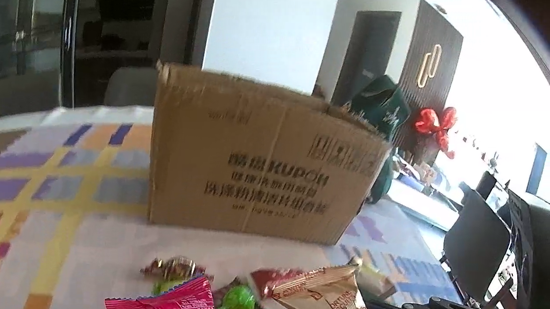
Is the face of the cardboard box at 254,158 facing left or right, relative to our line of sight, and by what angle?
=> 12 deg right.
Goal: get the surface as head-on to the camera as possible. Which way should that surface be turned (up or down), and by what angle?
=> Turn it 27 deg up.
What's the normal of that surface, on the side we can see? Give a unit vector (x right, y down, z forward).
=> (0.25, 0.43, -0.87)
